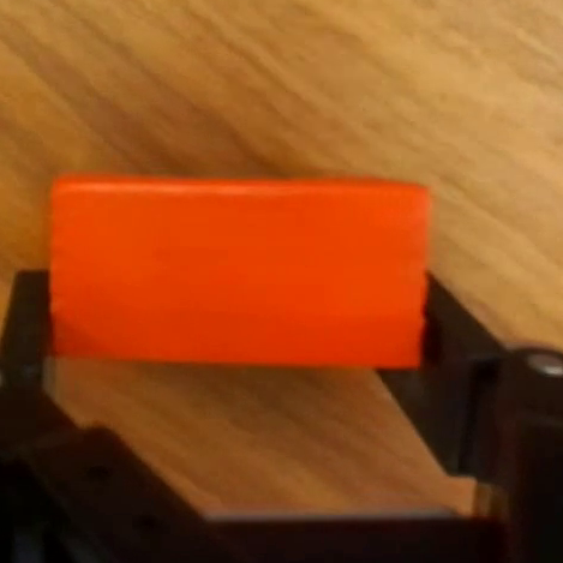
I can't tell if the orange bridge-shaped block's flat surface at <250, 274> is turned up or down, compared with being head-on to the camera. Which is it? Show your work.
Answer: Normal (right, down, forward): x=0.12, y=0.23, z=-0.97
Result: Down
